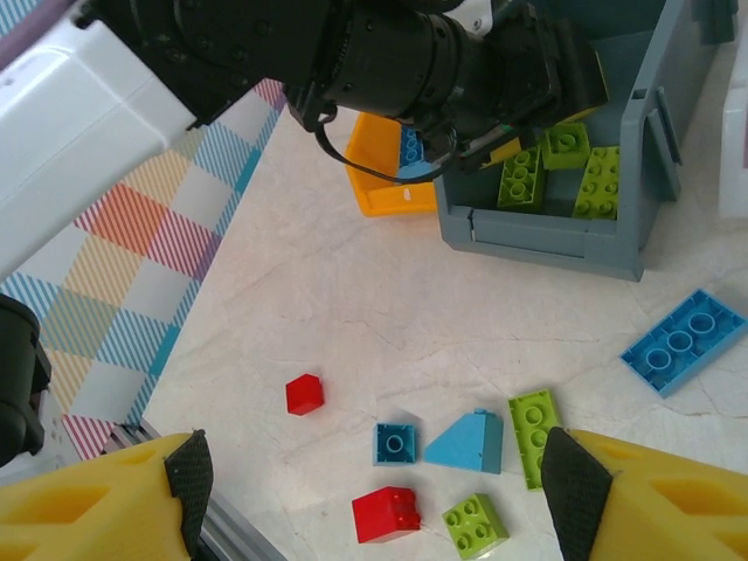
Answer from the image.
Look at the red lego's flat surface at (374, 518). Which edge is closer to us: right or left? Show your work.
Normal (right, down, forward): x=-0.60, y=-0.35, z=-0.72
Result: Right.
